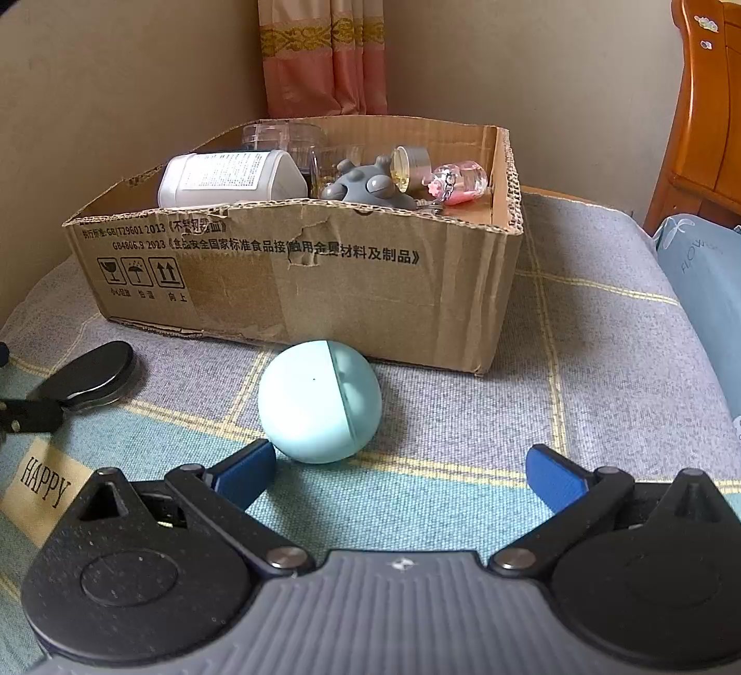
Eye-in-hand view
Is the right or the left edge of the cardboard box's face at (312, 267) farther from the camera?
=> The left edge.
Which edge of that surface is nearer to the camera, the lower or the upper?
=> The upper edge.
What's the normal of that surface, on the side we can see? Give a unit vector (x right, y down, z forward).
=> [-0.24, 0.66, -0.71]
